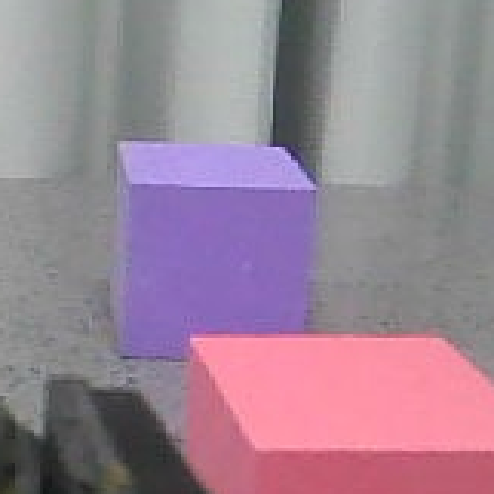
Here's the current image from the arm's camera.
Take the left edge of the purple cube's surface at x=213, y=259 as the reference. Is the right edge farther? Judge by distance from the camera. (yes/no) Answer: Yes.
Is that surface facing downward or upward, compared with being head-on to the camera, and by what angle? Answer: 18° down.
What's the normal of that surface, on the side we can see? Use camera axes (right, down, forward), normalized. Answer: (0.16, 0.31, -0.94)
